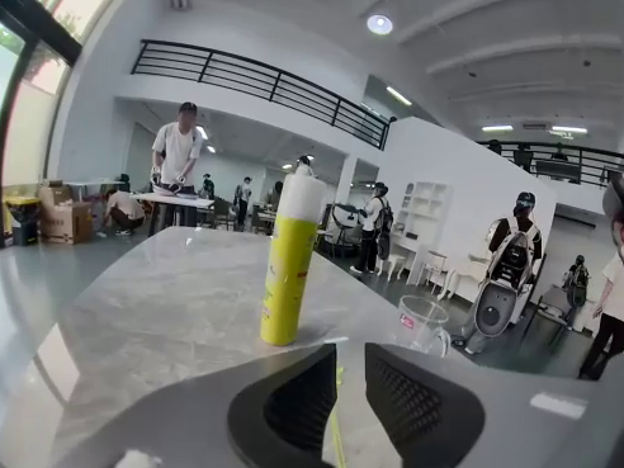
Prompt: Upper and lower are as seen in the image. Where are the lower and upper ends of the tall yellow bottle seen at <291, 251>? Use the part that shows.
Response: <277, 346> and <310, 159>

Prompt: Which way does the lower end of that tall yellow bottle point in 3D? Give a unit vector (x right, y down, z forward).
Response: [-0.20, 0.97, 0.13]

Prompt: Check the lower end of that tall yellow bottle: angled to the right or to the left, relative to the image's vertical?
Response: left

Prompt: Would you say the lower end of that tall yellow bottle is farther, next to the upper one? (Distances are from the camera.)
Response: yes

